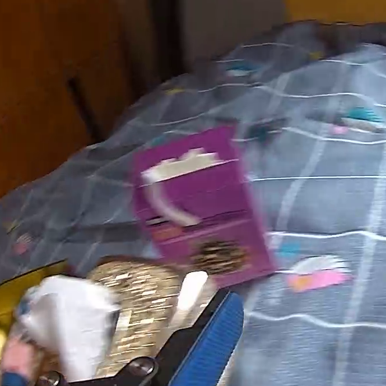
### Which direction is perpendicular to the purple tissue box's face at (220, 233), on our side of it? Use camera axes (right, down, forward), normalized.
[-0.02, 0.59, -0.81]

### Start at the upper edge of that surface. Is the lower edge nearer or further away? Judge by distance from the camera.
further away

